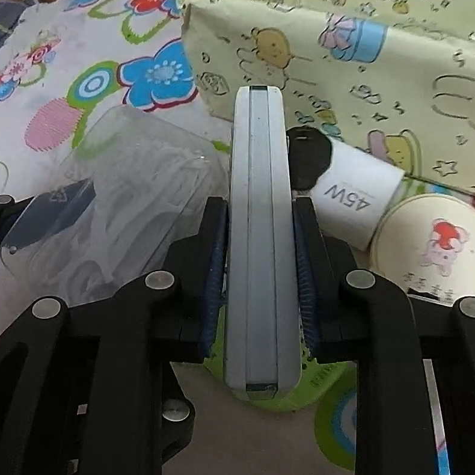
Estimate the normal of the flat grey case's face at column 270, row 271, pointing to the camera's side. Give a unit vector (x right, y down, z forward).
x=-0.09, y=-0.51, z=-0.85
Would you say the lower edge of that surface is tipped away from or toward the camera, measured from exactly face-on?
Toward the camera
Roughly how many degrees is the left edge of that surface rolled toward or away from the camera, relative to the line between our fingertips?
Away from the camera by 3 degrees
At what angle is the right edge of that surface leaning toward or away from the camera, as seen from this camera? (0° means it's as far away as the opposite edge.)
Toward the camera by 1 degree
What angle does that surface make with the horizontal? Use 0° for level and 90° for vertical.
7 degrees
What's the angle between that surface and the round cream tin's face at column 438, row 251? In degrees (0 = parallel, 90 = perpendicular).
8 degrees
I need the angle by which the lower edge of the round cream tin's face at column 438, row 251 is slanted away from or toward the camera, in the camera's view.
Toward the camera by 22 degrees
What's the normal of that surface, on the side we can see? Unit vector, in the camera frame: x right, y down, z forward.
x=-0.14, y=-0.39, z=-0.91
